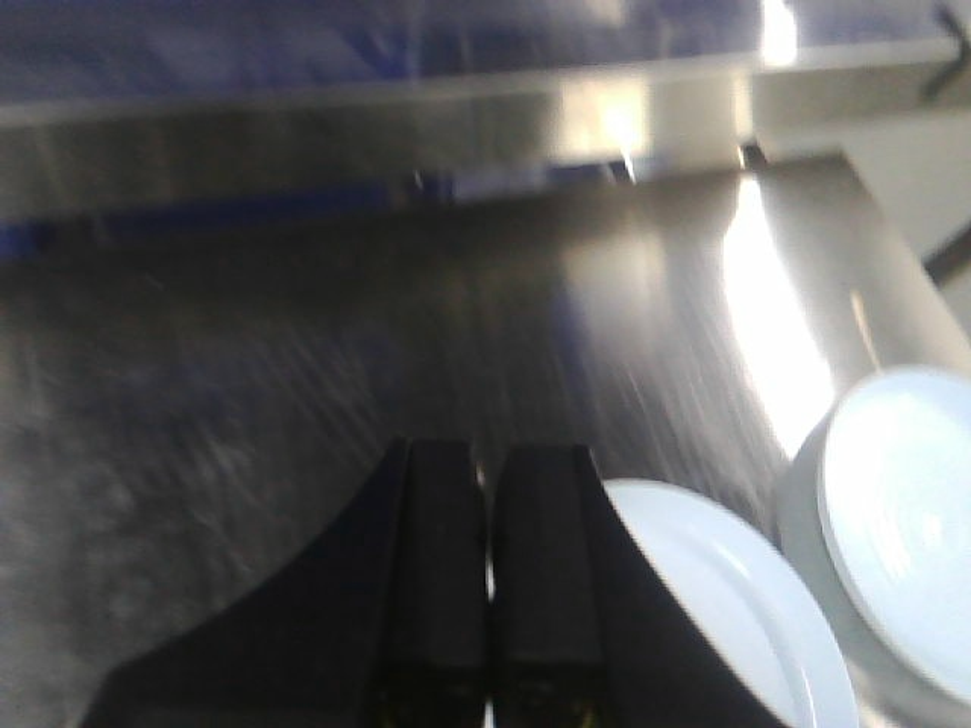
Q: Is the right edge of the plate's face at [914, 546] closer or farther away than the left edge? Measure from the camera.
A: farther away
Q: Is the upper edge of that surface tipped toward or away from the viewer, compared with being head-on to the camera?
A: away
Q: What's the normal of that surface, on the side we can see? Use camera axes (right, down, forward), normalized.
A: [0.22, -0.35, -0.91]
